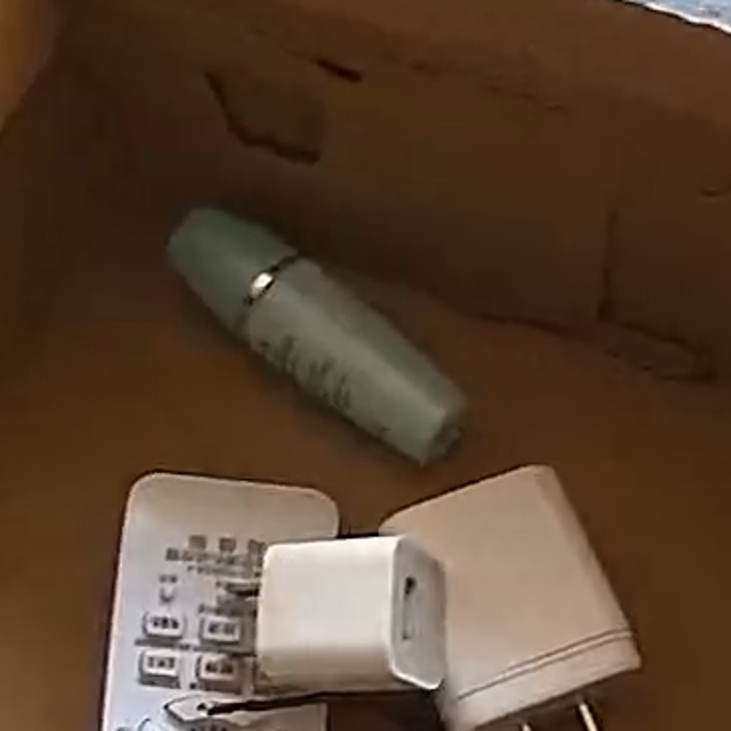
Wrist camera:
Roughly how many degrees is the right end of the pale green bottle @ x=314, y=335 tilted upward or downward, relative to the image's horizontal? Down by 39 deg
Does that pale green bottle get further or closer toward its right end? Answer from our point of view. Closer
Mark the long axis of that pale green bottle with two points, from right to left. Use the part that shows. x=452, y=446 and x=177, y=222
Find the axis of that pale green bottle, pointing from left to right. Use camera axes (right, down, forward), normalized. x=0.73, y=0.59, z=-0.34
